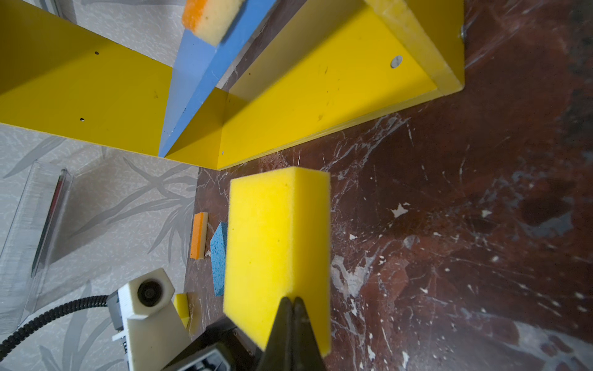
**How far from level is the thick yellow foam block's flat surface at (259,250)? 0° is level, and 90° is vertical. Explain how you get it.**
Normal (right, down, forward): [-0.74, -0.10, -0.67]
Up: [-0.77, -0.16, -0.61]
Result: 5°

